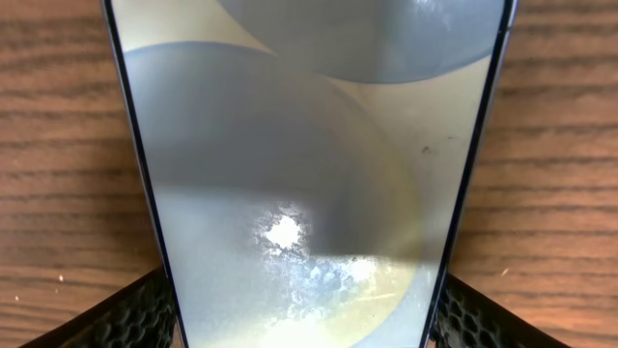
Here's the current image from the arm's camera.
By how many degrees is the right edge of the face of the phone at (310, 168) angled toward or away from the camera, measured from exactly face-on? Toward the camera by 2 degrees
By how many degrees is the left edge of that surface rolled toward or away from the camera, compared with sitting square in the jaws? Away from the camera by 1 degree
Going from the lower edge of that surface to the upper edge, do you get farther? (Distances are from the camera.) No
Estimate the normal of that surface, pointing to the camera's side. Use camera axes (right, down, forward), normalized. x=-0.03, y=0.40, z=-0.92
